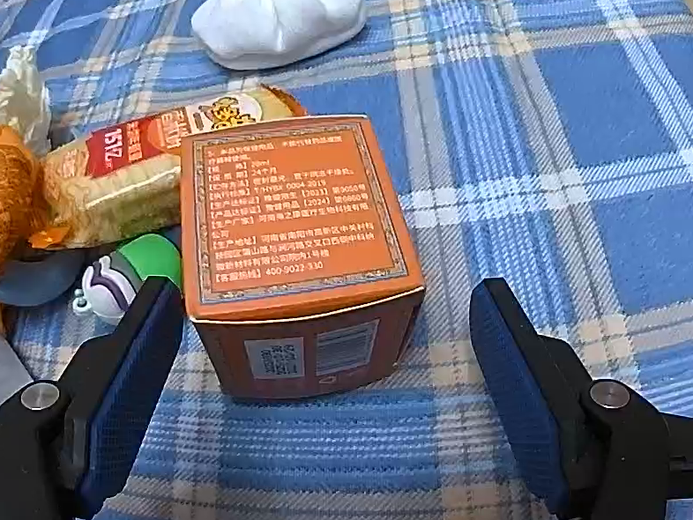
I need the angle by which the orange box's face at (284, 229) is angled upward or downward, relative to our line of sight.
Upward by 33 deg
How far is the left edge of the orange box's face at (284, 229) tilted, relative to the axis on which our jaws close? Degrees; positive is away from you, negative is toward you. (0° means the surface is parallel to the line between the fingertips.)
-3
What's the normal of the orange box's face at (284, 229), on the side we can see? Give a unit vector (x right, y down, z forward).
x=0.07, y=-0.49, z=-0.87
